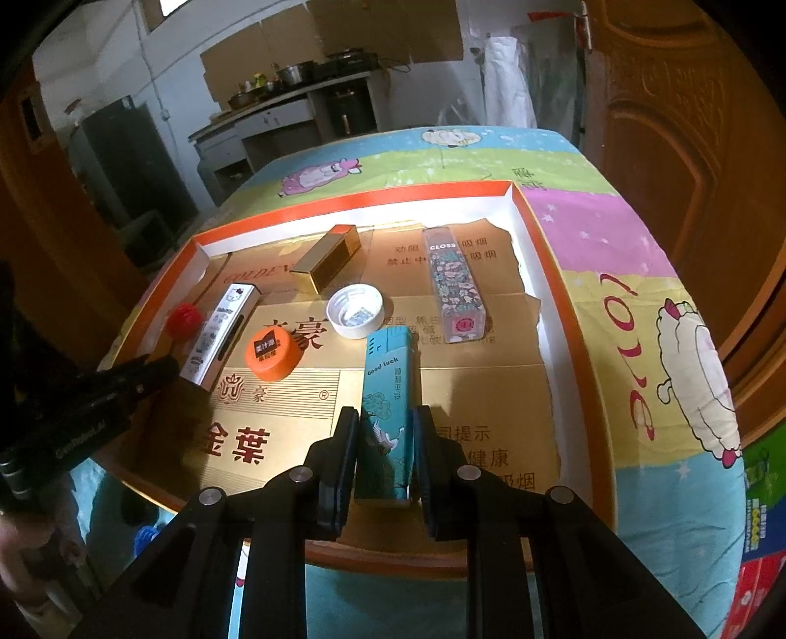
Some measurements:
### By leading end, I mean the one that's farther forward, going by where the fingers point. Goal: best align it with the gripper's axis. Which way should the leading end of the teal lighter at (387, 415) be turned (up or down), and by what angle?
turn it down by 39°

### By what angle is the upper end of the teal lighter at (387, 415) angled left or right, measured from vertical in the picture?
right by 3°

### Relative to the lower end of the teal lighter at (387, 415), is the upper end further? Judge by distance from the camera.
yep

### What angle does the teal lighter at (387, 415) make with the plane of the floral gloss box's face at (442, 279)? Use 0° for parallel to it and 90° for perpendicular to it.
4°

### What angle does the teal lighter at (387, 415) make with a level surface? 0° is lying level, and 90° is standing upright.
1°

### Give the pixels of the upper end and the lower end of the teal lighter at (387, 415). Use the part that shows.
(392, 325) and (382, 503)

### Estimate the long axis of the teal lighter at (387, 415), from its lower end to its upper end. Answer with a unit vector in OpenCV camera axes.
x=0.04, y=-0.77, z=0.63

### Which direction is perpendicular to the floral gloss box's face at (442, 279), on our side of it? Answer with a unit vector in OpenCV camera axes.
x=-0.18, y=-0.68, z=-0.71

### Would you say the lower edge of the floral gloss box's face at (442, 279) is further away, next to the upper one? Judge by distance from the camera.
nope

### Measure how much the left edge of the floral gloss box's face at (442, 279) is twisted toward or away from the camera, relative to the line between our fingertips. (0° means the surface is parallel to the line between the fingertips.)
away by 11°

